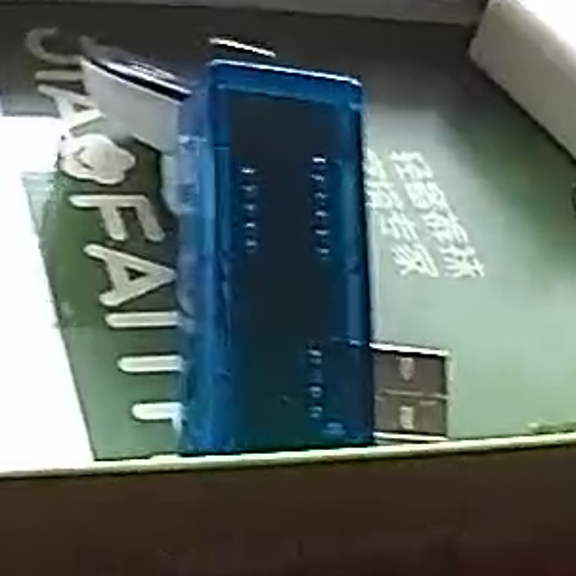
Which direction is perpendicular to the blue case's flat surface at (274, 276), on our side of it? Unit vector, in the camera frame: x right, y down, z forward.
[0.39, -0.23, -0.89]
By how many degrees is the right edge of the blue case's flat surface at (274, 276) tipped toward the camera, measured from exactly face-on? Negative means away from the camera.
-23
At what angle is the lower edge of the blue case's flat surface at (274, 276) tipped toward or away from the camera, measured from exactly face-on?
Toward by 15 degrees
